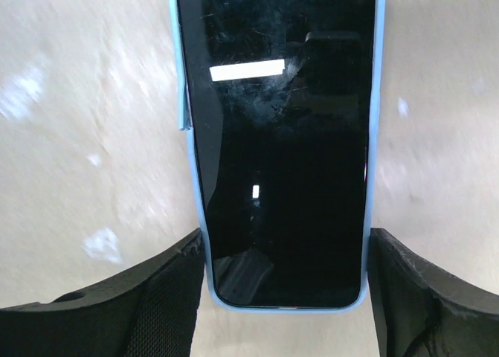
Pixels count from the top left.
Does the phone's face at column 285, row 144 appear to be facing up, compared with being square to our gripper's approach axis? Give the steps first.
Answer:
Normal (right, down, forward): x=-0.12, y=0.30, z=-0.95
Fingers: x=0.13, y=-0.73, z=0.67
Result: Yes
